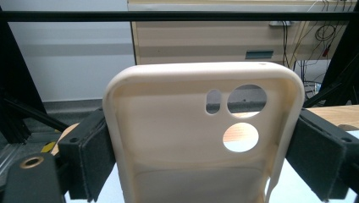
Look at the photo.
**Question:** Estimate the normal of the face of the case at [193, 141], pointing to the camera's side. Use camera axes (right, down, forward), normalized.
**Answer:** (0.04, 0.39, -0.92)

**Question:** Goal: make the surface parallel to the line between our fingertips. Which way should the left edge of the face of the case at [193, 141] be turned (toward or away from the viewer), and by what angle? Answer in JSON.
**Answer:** {"turn": "away", "degrees": 2}

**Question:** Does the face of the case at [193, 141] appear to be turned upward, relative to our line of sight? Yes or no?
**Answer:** no

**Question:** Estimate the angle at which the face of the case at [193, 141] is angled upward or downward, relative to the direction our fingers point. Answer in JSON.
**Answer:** {"direction": "down", "degrees": 6}

